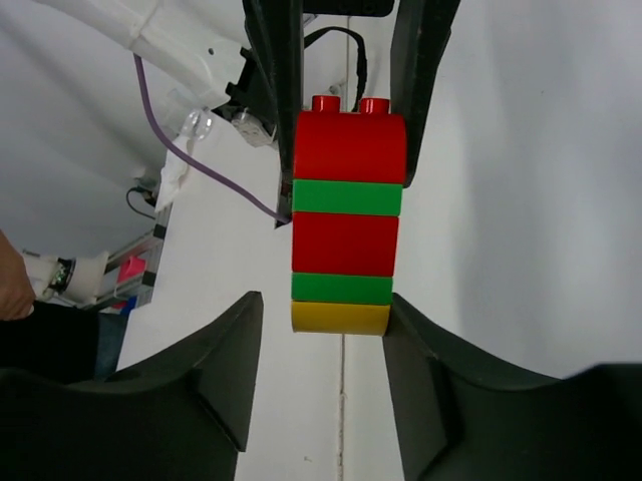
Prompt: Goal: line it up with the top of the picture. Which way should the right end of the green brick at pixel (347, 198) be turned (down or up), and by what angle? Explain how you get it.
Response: Ends: right (401, 202); left (293, 194)
Result: turn it 4 degrees up

